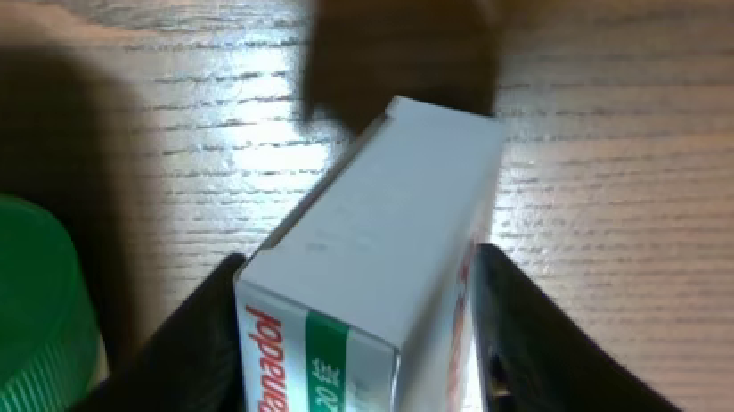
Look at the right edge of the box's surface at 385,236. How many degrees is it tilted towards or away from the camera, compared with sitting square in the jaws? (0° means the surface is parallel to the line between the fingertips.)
6° away
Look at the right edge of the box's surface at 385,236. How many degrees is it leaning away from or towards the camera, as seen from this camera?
11° away
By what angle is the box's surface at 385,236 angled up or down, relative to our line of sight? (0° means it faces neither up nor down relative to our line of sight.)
42° up
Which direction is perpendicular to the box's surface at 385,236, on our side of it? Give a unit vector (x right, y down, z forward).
(0.12, -0.70, -0.71)
